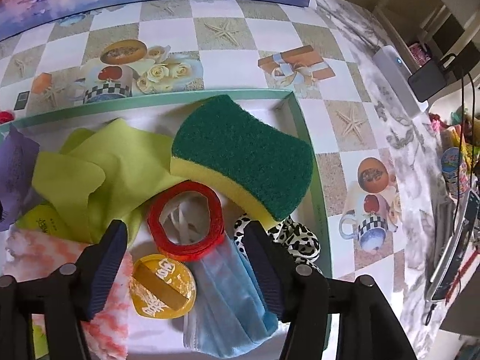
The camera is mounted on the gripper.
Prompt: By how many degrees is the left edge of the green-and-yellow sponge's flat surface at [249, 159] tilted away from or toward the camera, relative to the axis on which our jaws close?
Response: 2 deg toward the camera.

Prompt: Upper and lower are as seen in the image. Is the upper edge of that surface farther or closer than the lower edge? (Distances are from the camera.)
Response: Farther.

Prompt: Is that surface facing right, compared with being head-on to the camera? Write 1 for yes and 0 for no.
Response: 1

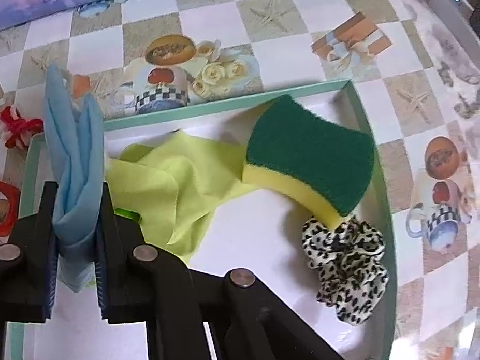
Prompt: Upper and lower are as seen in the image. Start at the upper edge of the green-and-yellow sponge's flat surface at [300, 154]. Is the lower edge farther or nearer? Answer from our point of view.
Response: Nearer.

